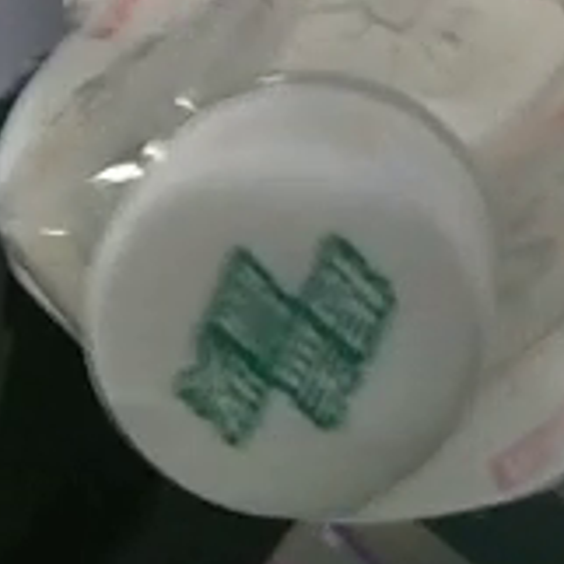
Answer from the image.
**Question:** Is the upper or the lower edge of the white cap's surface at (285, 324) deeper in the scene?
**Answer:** lower

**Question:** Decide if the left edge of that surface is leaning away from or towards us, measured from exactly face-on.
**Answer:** away

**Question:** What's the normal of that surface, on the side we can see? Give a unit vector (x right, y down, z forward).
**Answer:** (-0.15, 0.30, -0.94)

